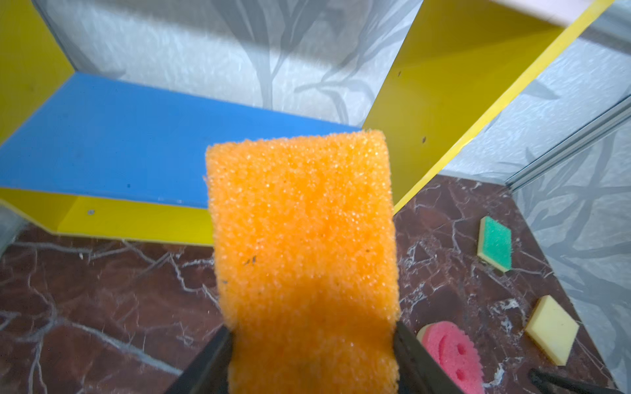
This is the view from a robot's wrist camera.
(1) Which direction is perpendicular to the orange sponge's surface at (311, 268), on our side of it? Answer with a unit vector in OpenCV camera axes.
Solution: x=0.04, y=-0.01, z=-1.00
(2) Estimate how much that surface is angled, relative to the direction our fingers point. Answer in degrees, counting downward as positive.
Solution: -27
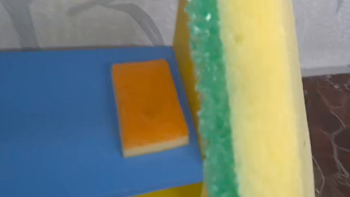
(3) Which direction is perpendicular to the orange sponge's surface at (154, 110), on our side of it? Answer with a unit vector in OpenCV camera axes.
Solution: x=0.09, y=-0.66, z=-0.75
